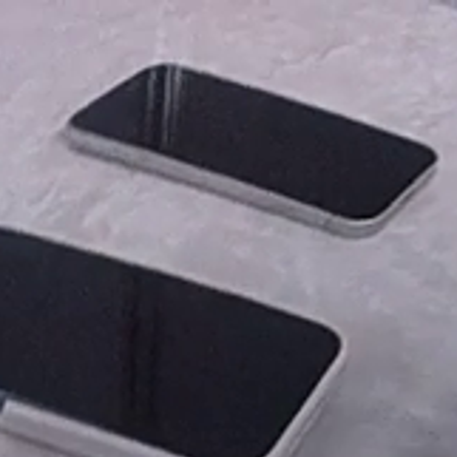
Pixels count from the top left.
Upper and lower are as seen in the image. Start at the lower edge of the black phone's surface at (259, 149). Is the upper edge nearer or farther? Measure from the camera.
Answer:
farther
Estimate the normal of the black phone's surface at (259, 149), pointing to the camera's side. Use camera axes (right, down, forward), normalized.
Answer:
x=0.02, y=-0.82, z=-0.57
